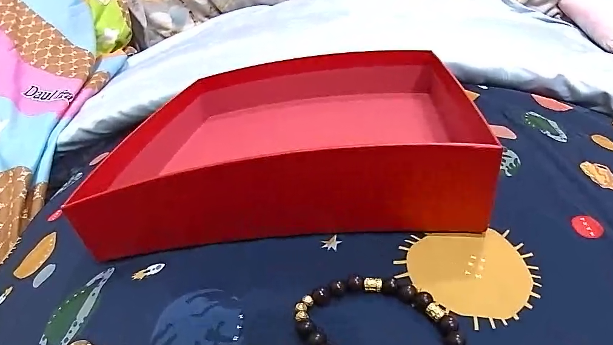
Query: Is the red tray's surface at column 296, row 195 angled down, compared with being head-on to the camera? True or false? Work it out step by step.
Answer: Normal (right, down, forward): x=-0.12, y=0.52, z=-0.84
Result: True
